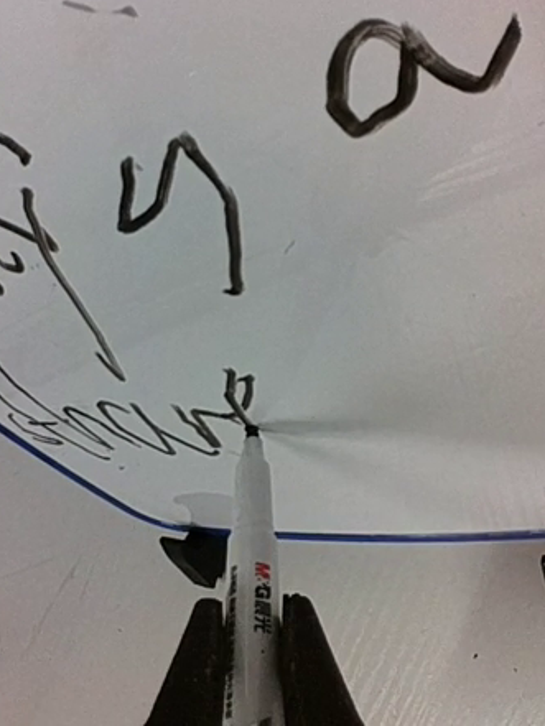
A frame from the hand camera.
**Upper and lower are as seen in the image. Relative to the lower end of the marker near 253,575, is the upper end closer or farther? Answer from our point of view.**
Farther

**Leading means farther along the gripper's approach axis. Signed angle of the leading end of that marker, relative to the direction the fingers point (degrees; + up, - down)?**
-2

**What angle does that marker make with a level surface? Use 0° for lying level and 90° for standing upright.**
30°

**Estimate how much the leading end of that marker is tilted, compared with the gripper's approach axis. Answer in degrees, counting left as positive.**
0

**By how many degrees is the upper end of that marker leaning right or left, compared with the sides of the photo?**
Right by 1°

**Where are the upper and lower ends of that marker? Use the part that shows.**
255,425 and 252,725

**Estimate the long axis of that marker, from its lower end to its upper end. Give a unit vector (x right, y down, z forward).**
[-0.02, -0.46, 0.89]

